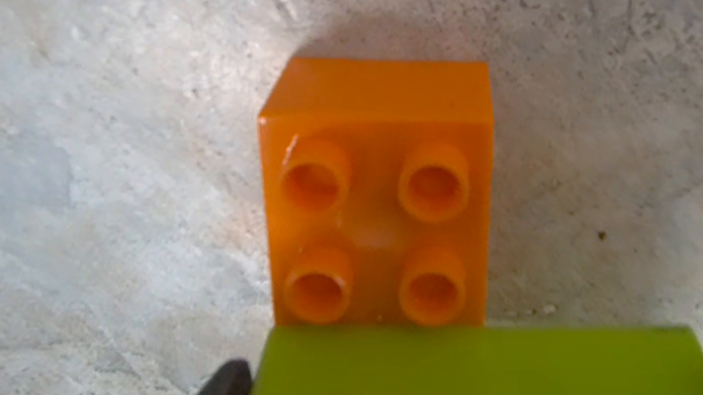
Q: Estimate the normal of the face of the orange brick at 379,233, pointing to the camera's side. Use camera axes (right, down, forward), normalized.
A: x=-0.15, y=0.40, z=-0.90
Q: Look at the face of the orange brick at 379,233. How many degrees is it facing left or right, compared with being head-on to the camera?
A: left by 7°
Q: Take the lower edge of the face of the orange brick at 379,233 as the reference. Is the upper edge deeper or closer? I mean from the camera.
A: closer
